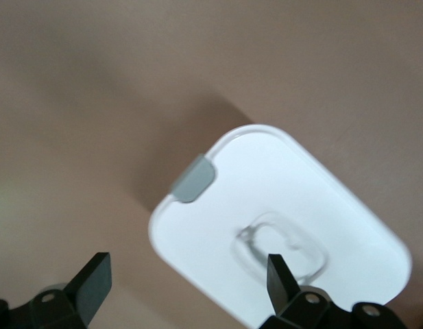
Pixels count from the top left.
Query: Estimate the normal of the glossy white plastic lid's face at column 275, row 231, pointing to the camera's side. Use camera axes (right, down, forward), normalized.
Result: [-0.05, 0.28, -0.96]
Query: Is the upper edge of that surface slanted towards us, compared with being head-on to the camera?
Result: yep
